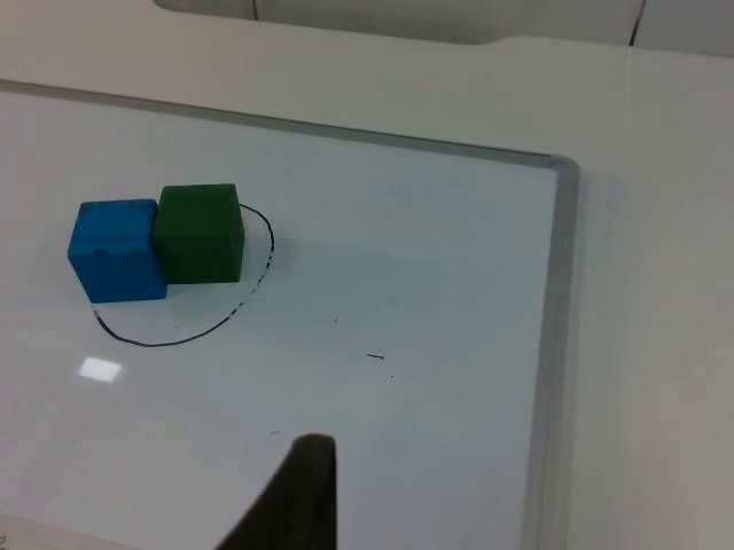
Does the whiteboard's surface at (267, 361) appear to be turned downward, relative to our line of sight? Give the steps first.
Normal (right, down, forward): [-0.01, -0.67, -0.74]
Result: No.

